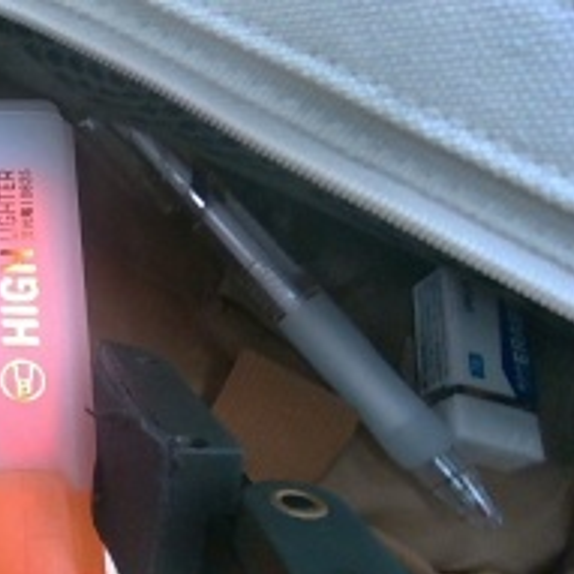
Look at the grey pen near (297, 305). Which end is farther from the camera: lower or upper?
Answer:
the upper end
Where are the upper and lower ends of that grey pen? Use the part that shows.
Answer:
(132, 120) and (495, 527)
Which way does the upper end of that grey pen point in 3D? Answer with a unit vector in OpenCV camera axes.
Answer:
[-0.62, -0.76, 0.18]
